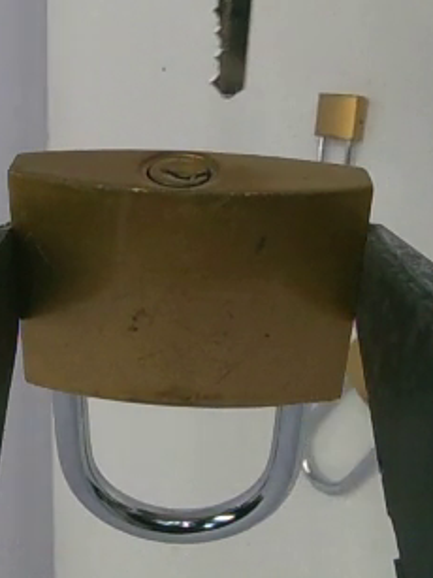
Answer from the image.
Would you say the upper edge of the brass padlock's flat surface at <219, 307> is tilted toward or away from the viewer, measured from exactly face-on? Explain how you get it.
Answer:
Normal (right, down, forward): x=0.10, y=0.51, z=-0.85
Result: toward the viewer
